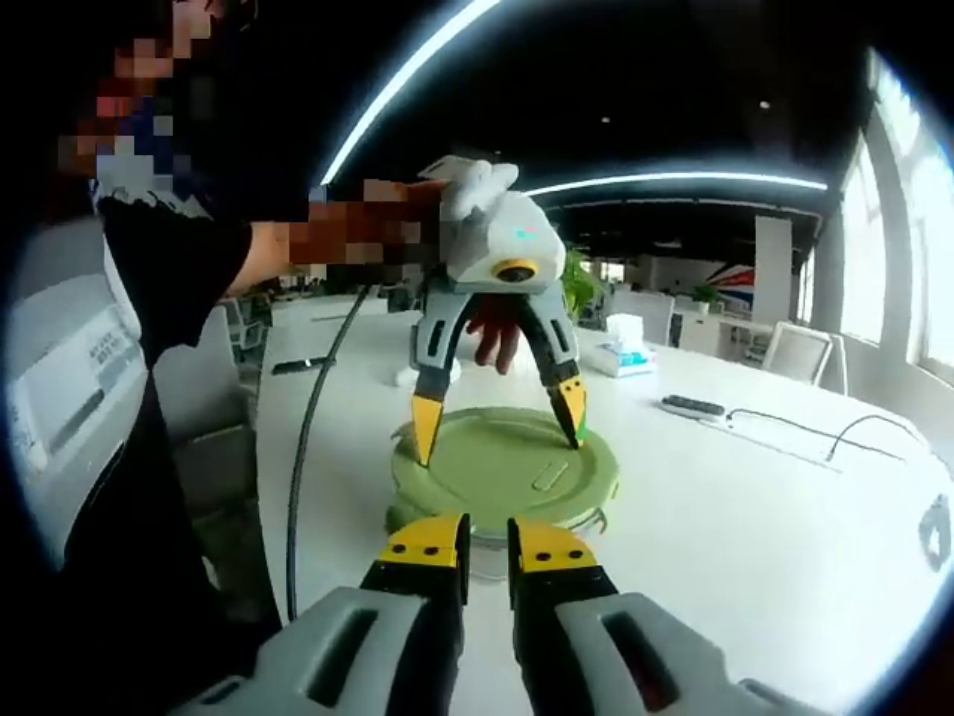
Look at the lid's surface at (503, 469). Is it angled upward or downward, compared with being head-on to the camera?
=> up
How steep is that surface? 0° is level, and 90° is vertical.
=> 1°
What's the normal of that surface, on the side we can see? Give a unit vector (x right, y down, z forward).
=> x=0.03, y=-0.97, z=-0.25
